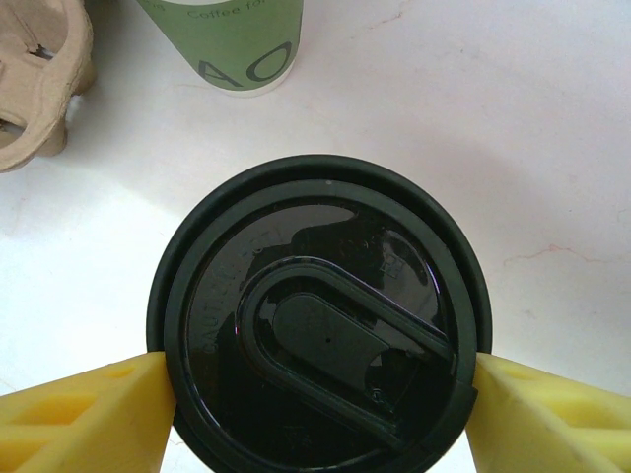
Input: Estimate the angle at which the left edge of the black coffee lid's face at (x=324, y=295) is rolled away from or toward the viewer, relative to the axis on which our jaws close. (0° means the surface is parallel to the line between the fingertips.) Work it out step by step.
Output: Normal (right, down, forward): (-0.07, -0.17, -0.98)
Line between the fingertips: (1.00, 0.01, 0.00)
Result: away by 4 degrees
